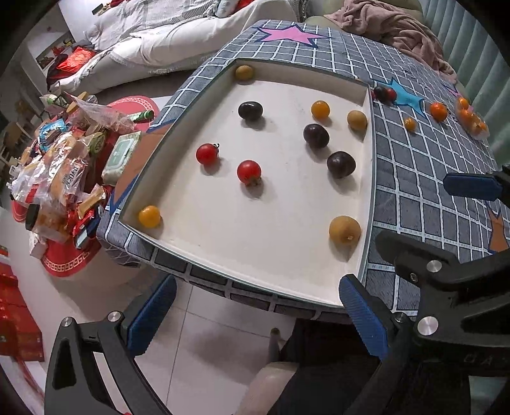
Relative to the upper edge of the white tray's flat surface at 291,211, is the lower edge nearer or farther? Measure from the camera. Nearer
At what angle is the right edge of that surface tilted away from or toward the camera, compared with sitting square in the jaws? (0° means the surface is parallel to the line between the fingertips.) Toward by 4°
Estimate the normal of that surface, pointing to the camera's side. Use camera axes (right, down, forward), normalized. (-0.06, -0.38, -0.92)
